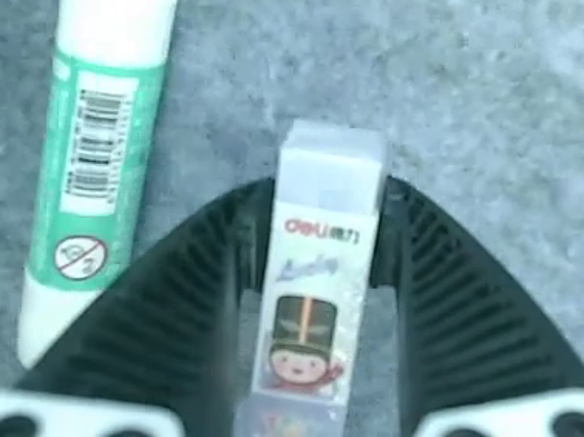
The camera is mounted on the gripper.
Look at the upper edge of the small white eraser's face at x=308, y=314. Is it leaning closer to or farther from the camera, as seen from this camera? Closer
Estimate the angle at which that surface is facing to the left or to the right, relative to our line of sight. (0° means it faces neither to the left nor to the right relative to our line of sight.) Left by 7 deg
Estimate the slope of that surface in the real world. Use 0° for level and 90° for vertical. 7 deg
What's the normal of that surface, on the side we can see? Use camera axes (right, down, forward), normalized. (-0.14, 0.37, -0.92)
